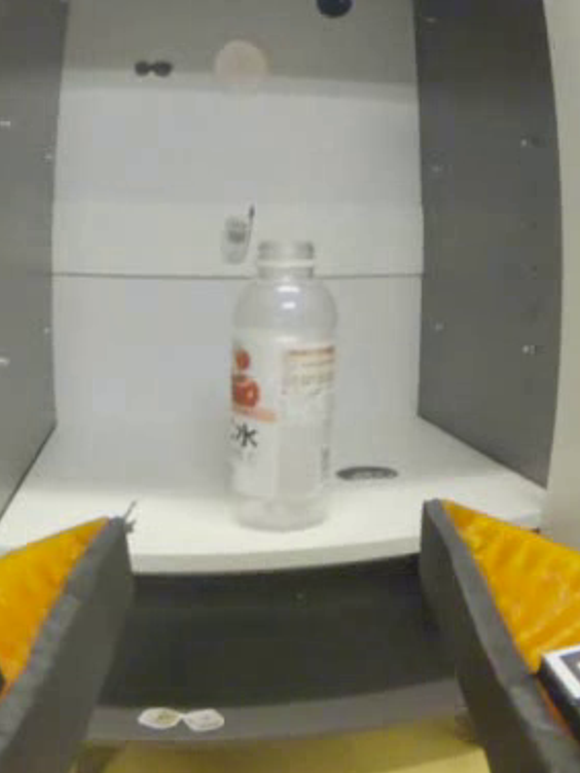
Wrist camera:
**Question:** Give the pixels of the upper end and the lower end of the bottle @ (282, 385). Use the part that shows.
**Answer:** (291, 241) and (272, 529)

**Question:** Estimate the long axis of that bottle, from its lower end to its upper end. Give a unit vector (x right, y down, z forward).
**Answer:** (0.05, -0.97, -0.25)

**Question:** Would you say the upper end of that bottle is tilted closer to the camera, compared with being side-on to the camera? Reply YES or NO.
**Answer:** YES

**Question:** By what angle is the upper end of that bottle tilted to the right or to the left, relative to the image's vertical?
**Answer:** to the right by 4°

